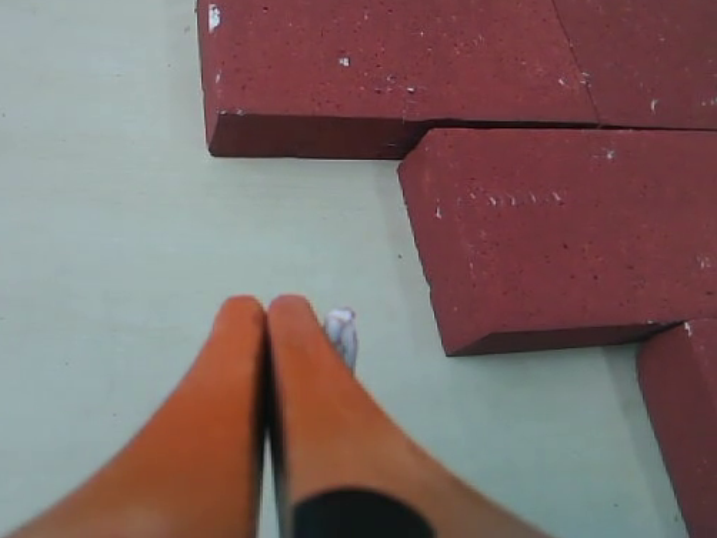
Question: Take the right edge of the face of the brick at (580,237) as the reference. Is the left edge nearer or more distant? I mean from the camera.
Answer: Nearer

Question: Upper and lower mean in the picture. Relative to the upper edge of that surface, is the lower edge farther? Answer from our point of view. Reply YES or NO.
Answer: NO

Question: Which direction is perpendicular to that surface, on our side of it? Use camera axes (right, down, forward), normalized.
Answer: [0.34, -0.37, -0.87]

